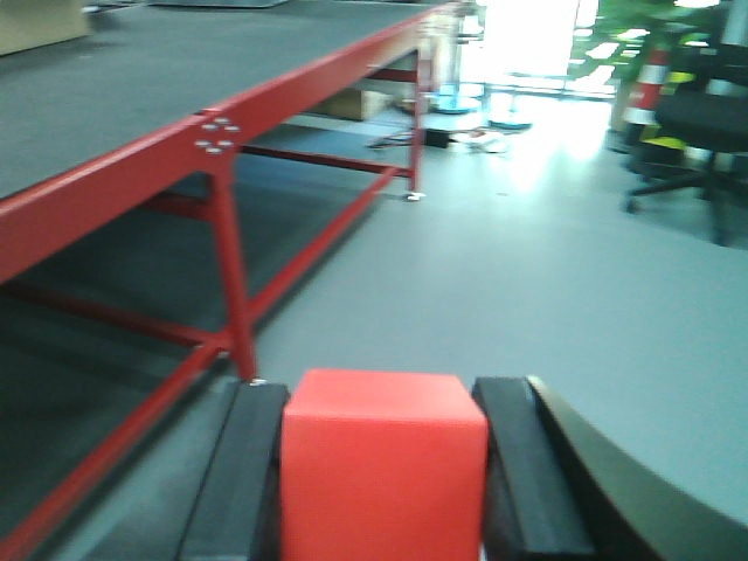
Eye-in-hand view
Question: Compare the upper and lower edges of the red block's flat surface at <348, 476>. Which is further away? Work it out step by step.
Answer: Normal (right, down, forward): [0.01, 0.20, -0.98]
Result: Lower

